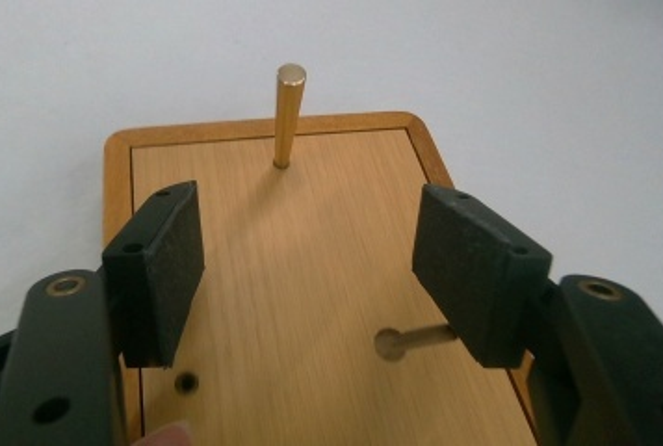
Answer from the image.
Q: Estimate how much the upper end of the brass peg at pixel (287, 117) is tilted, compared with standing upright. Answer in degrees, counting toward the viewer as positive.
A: 2
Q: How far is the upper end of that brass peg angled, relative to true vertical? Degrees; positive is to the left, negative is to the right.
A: 4
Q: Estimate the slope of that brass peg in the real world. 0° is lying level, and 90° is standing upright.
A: 86°.
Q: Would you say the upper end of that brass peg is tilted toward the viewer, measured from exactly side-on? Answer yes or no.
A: Yes.
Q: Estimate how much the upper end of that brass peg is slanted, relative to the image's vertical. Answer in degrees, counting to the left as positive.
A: -7
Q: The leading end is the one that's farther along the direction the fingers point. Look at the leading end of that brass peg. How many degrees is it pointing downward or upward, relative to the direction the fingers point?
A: 44° down.
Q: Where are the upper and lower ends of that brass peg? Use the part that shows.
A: (293, 63) and (280, 168)
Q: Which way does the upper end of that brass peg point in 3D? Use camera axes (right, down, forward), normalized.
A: x=0.18, y=-0.44, z=-0.88
